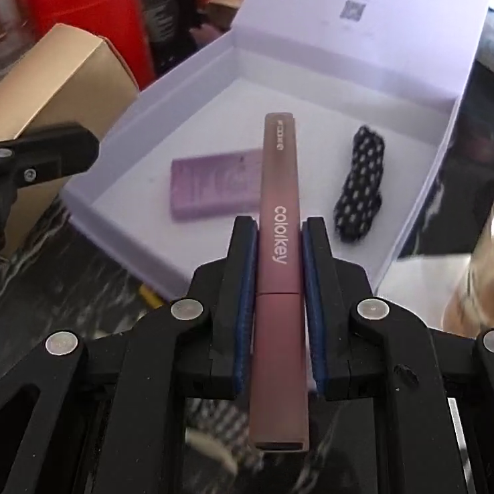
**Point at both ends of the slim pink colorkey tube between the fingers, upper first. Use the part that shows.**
(279, 112) and (279, 452)

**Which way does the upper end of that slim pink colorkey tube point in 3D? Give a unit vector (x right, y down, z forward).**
x=0.06, y=-0.74, z=0.67

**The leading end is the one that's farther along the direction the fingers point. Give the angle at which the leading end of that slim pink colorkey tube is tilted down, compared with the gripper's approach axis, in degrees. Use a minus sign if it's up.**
-15

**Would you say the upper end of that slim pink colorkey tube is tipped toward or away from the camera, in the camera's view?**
away from the camera

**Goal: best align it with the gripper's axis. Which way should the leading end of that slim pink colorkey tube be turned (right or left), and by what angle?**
0 deg

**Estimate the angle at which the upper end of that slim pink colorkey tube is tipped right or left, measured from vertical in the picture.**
0 deg

